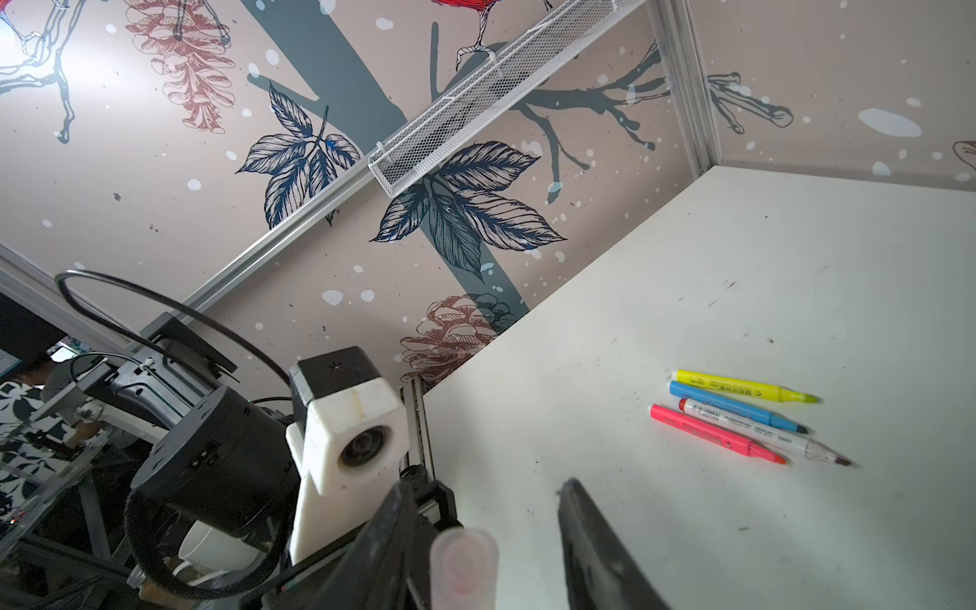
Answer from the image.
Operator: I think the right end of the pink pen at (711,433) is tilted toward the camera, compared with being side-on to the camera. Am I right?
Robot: Yep
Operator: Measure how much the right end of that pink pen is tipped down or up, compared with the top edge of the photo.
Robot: 22 degrees down
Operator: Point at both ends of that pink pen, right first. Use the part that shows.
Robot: (786,463) and (650,408)
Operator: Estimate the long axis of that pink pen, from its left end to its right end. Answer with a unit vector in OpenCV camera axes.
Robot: (0.60, 0.14, -0.79)
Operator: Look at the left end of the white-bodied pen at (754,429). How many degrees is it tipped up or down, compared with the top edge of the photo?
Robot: 20 degrees up
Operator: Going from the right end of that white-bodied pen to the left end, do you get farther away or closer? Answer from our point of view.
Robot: Farther away
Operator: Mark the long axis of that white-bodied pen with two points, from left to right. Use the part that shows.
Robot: (679,402) and (850,464)
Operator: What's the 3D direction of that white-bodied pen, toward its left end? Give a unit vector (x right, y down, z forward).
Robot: (-0.63, -0.15, 0.76)
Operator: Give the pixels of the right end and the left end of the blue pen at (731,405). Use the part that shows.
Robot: (808,431) and (669,384)
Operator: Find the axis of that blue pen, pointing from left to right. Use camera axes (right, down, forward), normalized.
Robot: (0.59, 0.14, -0.79)
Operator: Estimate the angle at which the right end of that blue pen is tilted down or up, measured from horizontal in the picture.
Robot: 19 degrees down
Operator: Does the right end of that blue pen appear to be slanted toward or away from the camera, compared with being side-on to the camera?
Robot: Toward
